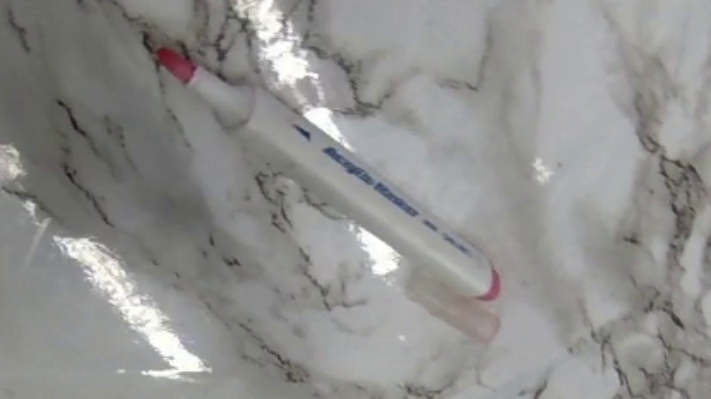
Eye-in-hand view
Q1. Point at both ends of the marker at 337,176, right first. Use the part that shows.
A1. 499,293 and 159,48

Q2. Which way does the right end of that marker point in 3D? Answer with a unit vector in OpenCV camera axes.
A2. [0.72, 0.49, 0.49]

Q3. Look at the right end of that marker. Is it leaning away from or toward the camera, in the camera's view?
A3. Away.

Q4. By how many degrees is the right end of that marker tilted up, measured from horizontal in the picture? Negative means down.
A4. -36

